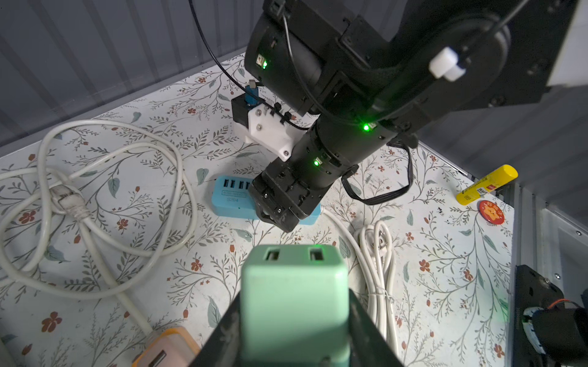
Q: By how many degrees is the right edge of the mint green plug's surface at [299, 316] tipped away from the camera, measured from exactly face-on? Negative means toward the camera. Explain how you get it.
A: Normal (right, down, forward): (0.03, -0.03, -1.00)
Result: 3
